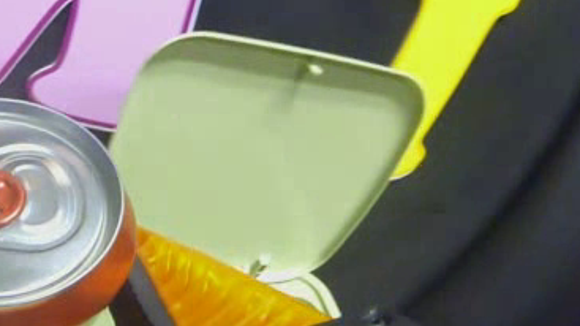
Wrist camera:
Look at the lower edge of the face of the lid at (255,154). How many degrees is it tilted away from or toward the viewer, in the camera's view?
31 deg away

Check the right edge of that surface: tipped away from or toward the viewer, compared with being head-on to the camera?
away

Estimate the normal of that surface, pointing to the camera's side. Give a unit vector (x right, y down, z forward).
x=0.29, y=0.51, z=-0.81

